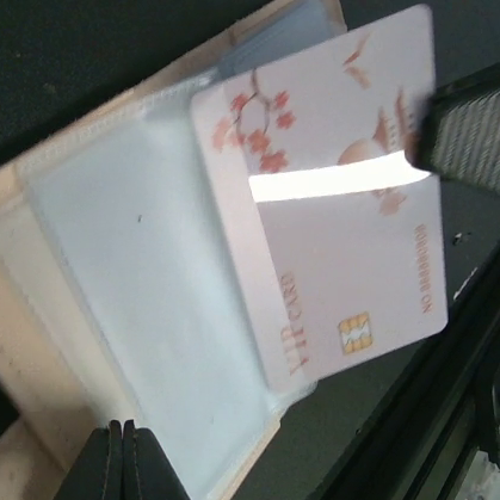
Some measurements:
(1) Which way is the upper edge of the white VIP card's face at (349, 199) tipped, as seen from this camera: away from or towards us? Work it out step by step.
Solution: Normal (right, down, forward): [0.43, 0.29, -0.85]
Result: Towards us.
